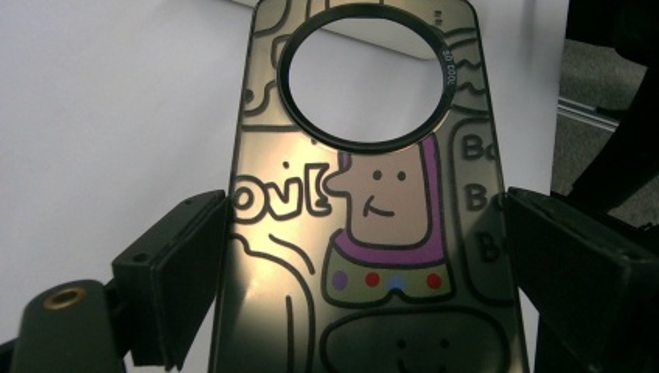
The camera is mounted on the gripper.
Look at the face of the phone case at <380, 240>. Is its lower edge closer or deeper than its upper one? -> Closer.
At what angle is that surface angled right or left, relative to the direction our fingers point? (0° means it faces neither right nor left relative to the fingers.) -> Left by 1°.
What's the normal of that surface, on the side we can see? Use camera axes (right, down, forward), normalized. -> x=-0.01, y=-0.34, z=-0.94
